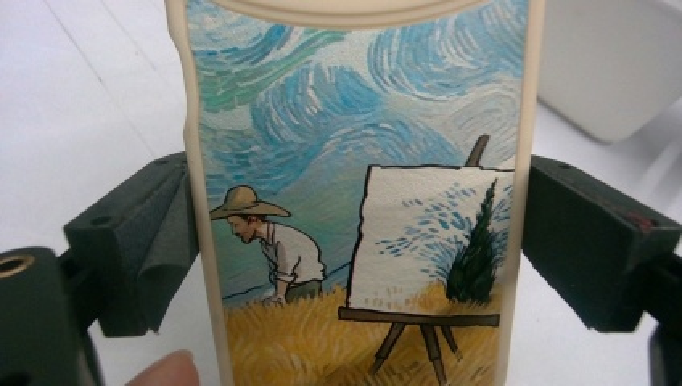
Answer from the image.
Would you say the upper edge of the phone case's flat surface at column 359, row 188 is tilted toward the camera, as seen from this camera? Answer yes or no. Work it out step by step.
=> Normal (right, down, forward): (0.05, 0.24, -0.97)
Result: Yes
